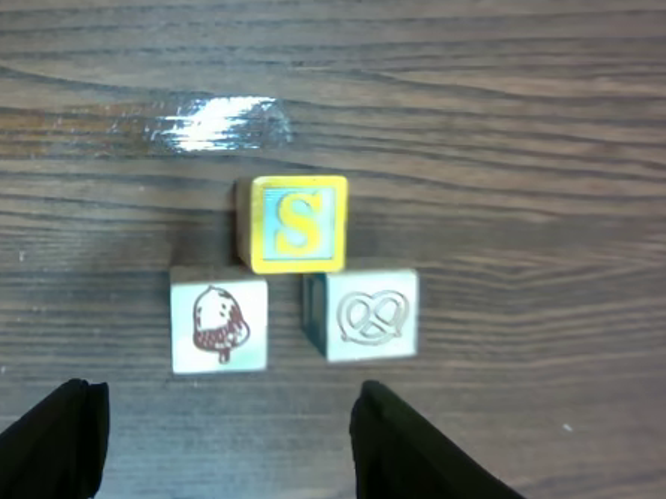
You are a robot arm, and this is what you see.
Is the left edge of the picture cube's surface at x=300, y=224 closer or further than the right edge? Closer.
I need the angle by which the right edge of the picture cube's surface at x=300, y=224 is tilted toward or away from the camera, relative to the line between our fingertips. Away by 5°.
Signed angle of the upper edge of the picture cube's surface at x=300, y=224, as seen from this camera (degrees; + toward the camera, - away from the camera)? 6
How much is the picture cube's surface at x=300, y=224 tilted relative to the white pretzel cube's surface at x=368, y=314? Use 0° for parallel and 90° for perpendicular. 1°.
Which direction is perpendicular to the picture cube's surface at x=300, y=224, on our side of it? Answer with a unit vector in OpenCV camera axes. x=0.31, y=0.14, z=-0.94
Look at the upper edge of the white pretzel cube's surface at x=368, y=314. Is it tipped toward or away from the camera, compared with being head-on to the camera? Toward.
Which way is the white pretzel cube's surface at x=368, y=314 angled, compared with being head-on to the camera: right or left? Right.
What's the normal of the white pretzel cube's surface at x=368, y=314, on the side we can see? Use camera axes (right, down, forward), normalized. x=0.32, y=0.13, z=-0.94
